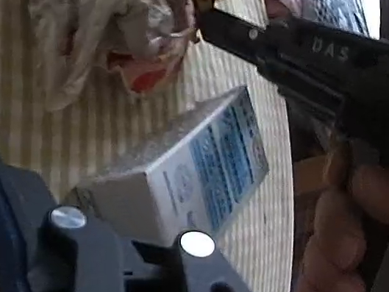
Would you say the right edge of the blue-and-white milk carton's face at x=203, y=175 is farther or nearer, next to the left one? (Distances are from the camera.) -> Farther
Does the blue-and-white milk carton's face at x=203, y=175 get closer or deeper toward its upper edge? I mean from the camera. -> Deeper
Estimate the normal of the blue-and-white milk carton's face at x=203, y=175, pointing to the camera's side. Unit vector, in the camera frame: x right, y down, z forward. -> x=0.84, y=-0.19, z=-0.51
